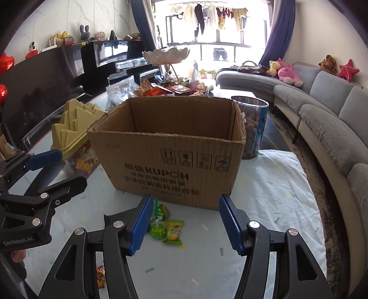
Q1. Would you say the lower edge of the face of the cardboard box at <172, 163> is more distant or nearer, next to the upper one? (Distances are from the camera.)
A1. more distant

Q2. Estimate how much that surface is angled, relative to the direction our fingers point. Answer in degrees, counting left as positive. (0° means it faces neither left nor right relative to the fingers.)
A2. 15

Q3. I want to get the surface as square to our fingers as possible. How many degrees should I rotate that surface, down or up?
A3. turn it up by 28 degrees

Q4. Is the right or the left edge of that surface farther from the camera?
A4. left

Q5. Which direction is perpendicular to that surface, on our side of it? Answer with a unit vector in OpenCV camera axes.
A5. x=-0.24, y=0.62, z=-0.74

